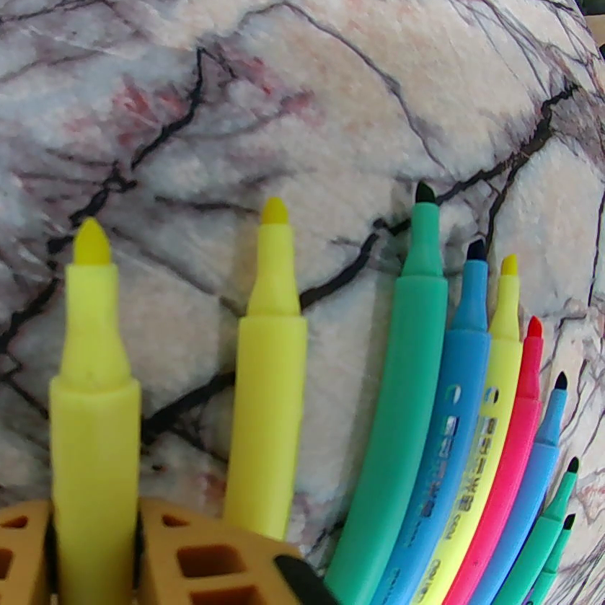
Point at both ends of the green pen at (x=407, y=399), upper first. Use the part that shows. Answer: (x=425, y=182) and (x=342, y=604)
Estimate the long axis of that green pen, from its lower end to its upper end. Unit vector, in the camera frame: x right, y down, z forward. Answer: [0.14, -0.98, 0.17]
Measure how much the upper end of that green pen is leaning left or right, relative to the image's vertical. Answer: 11° right
